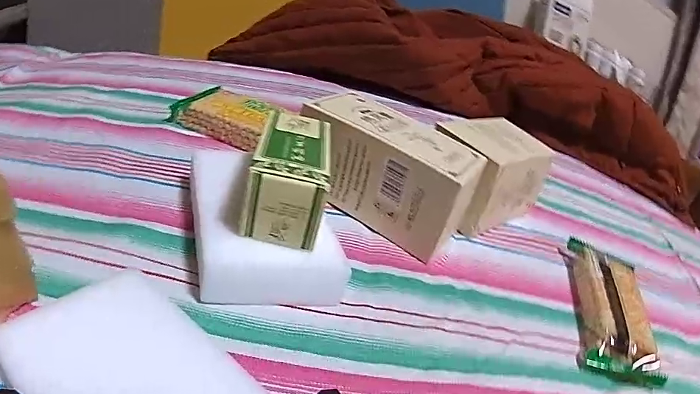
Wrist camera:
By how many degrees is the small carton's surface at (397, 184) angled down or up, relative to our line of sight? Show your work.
Normal (right, down, forward): [-0.52, 0.32, -0.79]
Result: 19° down
